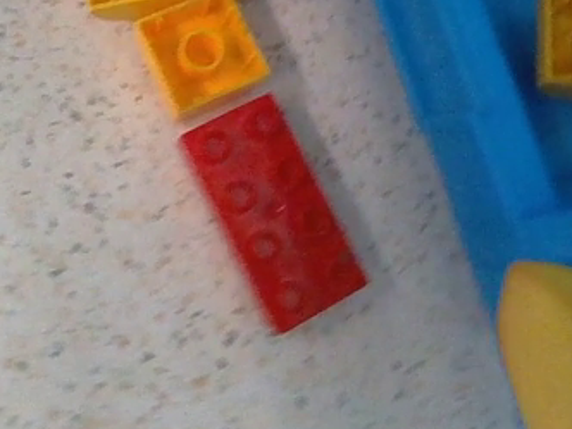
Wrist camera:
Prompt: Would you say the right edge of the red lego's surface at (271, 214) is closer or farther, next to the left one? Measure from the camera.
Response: farther

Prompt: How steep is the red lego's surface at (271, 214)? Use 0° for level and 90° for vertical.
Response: 1 deg

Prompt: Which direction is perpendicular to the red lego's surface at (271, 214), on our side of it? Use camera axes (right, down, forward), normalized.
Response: (0.21, -0.03, -0.98)

